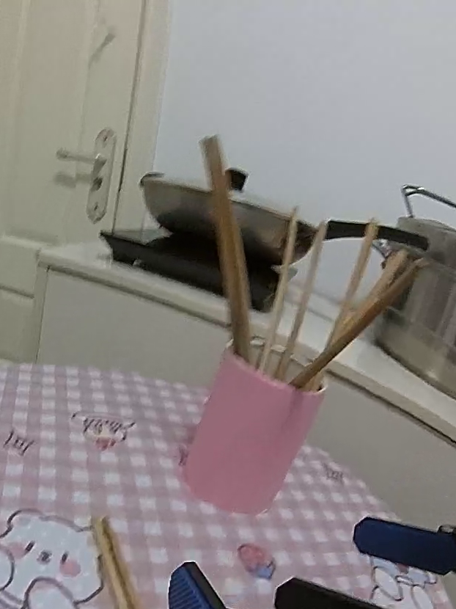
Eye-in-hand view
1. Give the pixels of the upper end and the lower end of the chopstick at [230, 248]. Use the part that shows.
[207, 137] and [243, 361]
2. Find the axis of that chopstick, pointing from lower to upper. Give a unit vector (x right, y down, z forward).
[-0.09, -0.90, -0.43]
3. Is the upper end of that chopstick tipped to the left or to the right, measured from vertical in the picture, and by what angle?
9° left
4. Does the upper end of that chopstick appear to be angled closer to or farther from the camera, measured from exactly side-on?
closer
